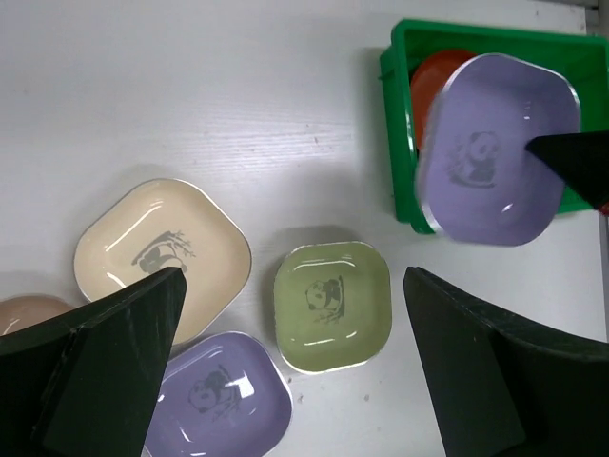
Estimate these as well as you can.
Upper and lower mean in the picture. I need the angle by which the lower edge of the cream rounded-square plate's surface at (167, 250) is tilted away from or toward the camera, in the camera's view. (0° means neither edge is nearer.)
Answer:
away by 3 degrees
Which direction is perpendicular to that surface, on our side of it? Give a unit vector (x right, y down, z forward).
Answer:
(0.34, 0.00, -0.94)
